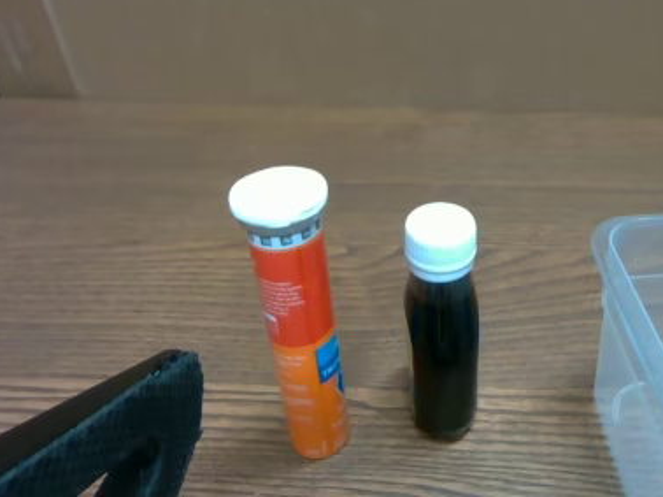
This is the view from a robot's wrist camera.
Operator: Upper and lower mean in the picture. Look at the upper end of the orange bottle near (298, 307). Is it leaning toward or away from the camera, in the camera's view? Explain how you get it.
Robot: Ends: upper (274, 167); lower (324, 457)
Axis, lower to upper (right, down, forward): [-0.10, -0.79, -0.60]
Result: Toward.
